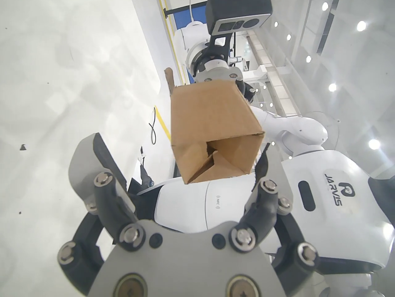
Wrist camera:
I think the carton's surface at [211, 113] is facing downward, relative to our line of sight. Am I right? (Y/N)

N

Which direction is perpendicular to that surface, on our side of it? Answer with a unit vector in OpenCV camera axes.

[-0.08, -0.57, -0.82]

